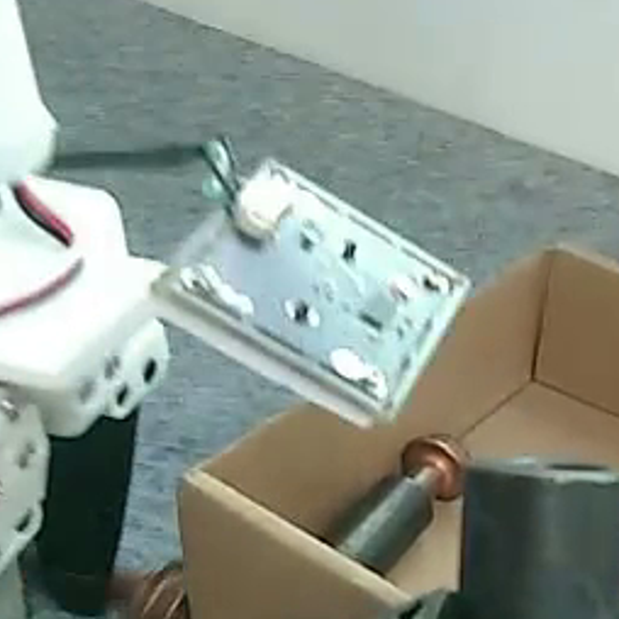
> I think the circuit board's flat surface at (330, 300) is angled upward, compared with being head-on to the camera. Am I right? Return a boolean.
true
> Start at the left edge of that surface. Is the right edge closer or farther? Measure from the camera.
farther
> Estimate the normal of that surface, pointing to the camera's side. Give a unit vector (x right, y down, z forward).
x=0.28, y=-0.63, z=-0.72
